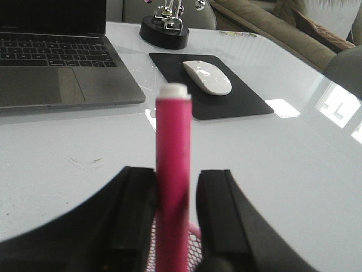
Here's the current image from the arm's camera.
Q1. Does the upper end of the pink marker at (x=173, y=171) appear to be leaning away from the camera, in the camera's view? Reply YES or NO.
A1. NO

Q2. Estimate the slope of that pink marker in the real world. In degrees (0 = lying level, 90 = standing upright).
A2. 61°.

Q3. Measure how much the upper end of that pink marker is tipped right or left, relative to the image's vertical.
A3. Right by 1°.

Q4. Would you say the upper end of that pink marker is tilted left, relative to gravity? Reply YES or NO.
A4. YES

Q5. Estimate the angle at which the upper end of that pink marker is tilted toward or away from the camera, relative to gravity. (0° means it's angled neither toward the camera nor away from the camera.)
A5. Away from the camera by 23°.

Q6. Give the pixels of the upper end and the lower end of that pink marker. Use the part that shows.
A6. (x=174, y=83) and (x=171, y=271)

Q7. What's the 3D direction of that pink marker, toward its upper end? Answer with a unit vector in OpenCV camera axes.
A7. (0.02, -0.97, -0.24)

